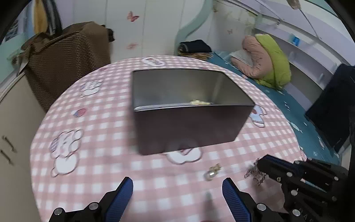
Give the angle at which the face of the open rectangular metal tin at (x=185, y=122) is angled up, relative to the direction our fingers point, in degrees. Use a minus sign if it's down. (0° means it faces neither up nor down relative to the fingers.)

-38

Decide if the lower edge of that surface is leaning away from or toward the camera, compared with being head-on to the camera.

away

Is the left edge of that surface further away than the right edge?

nope

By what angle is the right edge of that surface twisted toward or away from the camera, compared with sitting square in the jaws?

15° away

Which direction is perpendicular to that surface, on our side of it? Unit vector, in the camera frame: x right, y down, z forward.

x=0.25, y=0.63, z=-0.74

